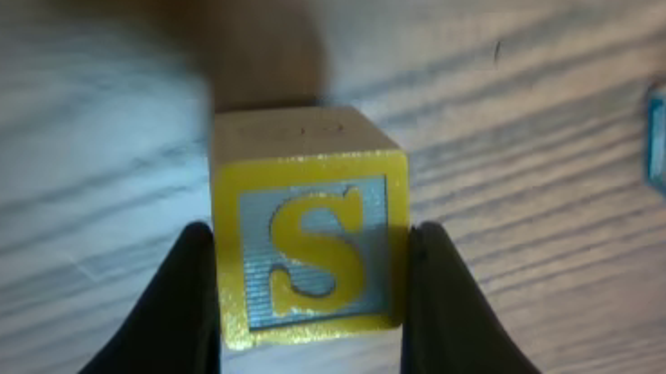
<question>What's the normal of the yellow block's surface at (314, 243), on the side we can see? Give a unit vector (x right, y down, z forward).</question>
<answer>(0.18, 0.34, -0.92)</answer>
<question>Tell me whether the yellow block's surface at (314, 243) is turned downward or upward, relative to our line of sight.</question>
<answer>Downward</answer>
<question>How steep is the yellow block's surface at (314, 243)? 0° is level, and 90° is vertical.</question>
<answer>16 degrees</answer>
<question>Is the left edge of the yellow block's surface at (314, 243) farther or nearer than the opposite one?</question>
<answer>Nearer</answer>
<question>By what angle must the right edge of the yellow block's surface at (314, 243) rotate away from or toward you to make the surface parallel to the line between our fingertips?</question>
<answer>Turn it toward me by 8 degrees</answer>
